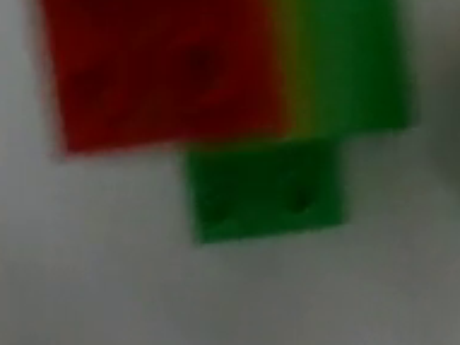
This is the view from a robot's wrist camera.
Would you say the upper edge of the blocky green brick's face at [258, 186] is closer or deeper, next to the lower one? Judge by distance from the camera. closer
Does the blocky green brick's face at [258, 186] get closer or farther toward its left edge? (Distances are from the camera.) farther
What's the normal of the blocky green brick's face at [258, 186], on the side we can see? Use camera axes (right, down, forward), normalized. (-0.23, 0.26, -0.94)
